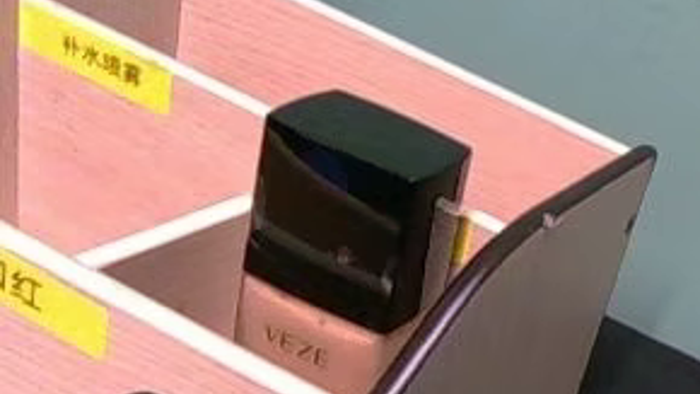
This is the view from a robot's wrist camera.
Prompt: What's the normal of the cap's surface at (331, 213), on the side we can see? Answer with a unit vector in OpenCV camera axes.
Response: x=-0.53, y=0.32, z=-0.79

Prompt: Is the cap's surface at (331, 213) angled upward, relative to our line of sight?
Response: No

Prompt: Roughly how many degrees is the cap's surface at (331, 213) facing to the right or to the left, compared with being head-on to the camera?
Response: To the left by 35 degrees

